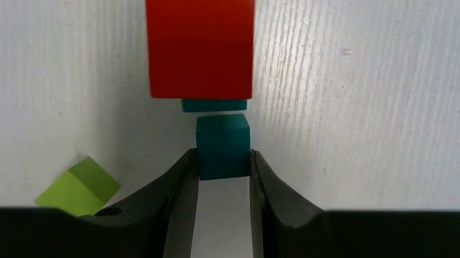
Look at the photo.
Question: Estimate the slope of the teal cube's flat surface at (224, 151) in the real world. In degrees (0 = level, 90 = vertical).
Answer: 4°

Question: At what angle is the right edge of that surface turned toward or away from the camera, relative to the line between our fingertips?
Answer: Away from the camera by 5°

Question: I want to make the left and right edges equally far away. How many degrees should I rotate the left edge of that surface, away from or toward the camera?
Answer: Turn it away from the camera by 2°

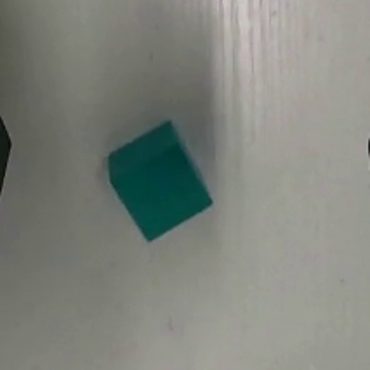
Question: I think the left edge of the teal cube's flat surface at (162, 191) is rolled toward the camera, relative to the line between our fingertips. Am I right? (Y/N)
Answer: Y

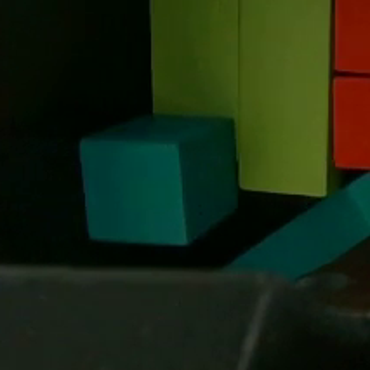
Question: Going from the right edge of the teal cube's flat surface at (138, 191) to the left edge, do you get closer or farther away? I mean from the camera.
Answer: Farther away

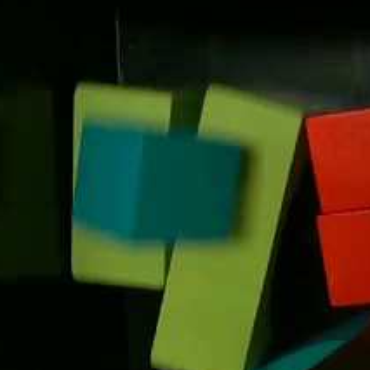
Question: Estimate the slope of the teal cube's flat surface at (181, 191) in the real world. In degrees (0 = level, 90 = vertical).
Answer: 49°

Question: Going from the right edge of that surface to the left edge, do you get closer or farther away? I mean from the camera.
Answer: Closer

